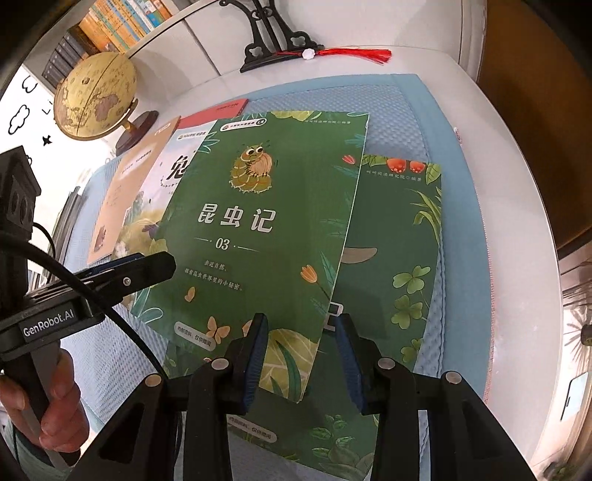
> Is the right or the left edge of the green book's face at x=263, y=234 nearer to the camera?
right
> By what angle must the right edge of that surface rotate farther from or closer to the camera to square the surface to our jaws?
turn it 15 deg farther from the camera
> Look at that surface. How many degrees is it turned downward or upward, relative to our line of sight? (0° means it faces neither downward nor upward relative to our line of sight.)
26 deg up
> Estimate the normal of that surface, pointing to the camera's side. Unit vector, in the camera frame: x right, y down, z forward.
(-0.25, -0.39, -0.89)
